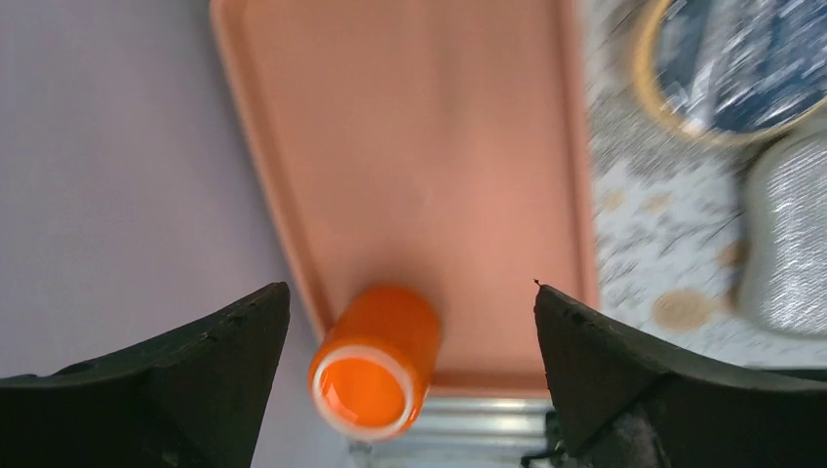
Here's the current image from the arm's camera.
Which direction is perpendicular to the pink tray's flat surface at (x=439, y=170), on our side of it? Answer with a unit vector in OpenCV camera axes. [-0.22, 0.38, -0.90]
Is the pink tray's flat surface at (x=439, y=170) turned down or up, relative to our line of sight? Down.
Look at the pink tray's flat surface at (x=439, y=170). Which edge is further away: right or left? Left.
